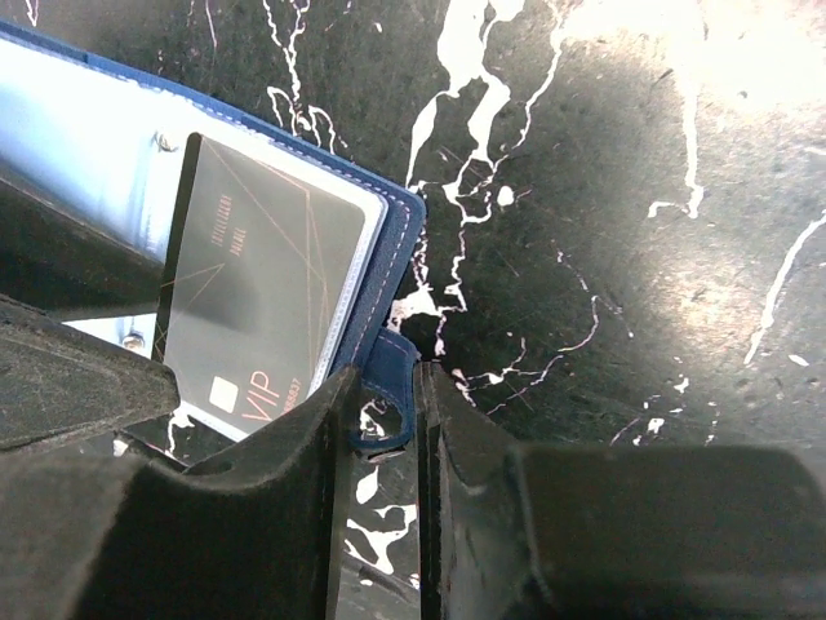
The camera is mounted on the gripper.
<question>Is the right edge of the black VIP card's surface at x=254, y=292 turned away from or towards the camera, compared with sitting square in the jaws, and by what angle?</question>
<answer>19 degrees towards the camera</answer>
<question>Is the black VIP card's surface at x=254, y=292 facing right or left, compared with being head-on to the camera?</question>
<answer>left</answer>
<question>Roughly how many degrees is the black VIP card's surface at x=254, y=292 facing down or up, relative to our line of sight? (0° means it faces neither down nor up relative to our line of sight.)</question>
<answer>20 degrees down</answer>
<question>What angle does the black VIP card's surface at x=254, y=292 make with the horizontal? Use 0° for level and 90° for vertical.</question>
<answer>3 degrees</answer>
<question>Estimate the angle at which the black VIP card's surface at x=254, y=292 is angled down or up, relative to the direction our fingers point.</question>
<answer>31 degrees up</answer>
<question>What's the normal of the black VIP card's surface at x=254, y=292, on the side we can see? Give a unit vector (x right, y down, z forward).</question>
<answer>x=-0.30, y=0.31, z=-0.90</answer>
